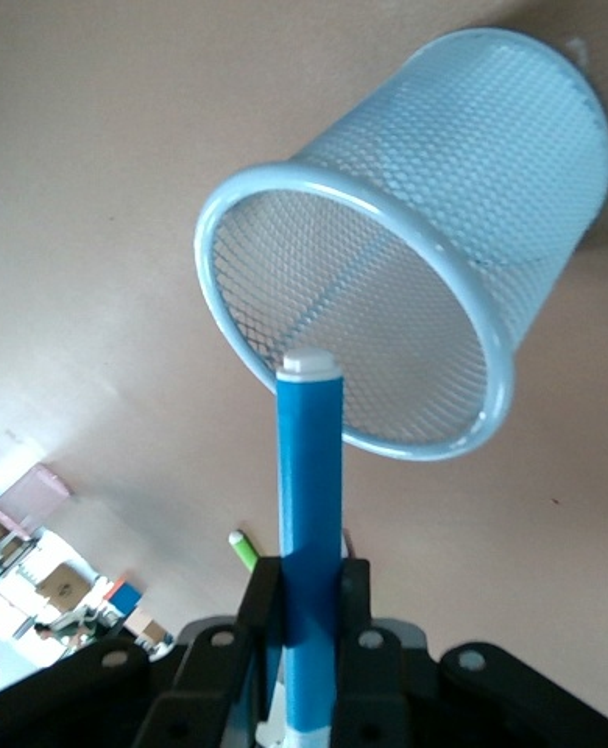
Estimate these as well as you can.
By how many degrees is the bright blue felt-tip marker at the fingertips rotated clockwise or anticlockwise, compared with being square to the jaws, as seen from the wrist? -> 2 degrees clockwise
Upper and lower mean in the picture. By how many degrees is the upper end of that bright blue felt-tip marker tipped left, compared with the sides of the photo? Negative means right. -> 0
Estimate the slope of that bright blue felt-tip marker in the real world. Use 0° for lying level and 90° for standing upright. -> 32 degrees
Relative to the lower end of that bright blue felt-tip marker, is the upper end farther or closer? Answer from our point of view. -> closer
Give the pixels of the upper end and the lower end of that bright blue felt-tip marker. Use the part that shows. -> (312, 349) and (311, 747)
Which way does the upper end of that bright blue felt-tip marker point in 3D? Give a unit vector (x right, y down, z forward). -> (0.00, -0.98, -0.21)
